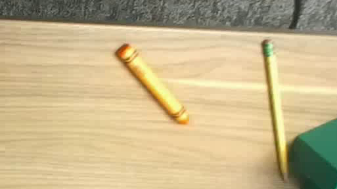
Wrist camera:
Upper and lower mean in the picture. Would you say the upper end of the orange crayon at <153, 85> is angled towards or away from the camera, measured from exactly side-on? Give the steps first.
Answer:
Ends: upper <120, 46>; lower <186, 124>
Axis, lower to upper (right, down, forward): [-0.57, -0.71, -0.42]
Result: Towards.
